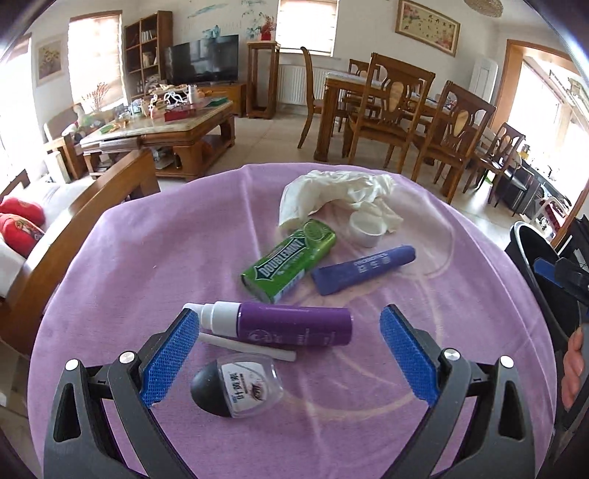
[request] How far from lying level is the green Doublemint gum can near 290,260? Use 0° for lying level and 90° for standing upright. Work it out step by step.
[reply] Ends: right 328,225; left 252,295
Axis, left to right (right, down, forward): (0.62, -0.53, 0.57)
Up: (0.09, -0.67, -0.74)
Result: 1 degree
